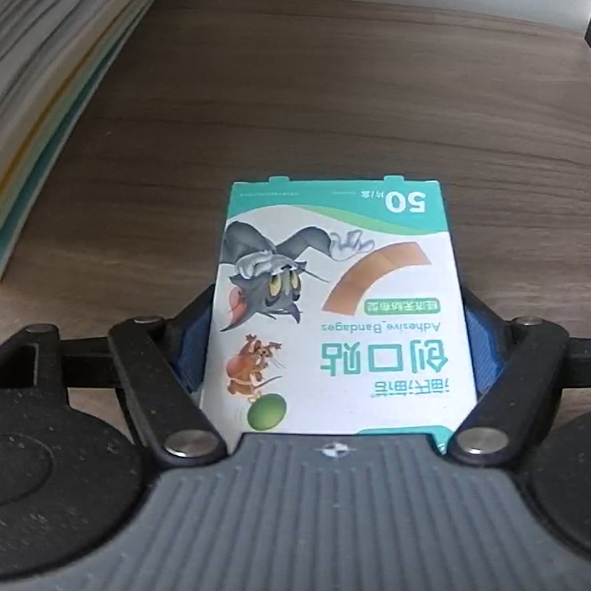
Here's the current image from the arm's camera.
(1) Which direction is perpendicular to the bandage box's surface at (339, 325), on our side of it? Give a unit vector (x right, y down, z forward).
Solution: (-0.07, -0.49, -0.87)
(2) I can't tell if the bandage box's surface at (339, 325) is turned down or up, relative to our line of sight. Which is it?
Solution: Up
